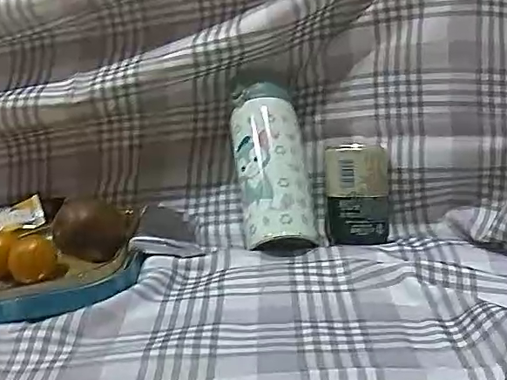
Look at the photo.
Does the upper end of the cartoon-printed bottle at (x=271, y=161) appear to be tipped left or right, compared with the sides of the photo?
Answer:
left
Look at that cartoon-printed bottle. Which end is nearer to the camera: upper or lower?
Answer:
the lower end
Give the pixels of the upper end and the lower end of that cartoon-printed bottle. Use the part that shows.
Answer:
(x=255, y=74) and (x=286, y=250)
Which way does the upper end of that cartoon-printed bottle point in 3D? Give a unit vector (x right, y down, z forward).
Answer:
(-0.12, -0.87, 0.47)
